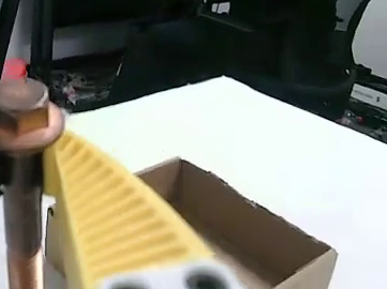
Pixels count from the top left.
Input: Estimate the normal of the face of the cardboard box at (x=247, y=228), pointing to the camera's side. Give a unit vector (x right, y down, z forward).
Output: (-0.62, 0.20, -0.76)
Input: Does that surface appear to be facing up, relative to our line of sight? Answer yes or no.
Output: No.
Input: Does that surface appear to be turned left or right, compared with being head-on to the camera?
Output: Left.
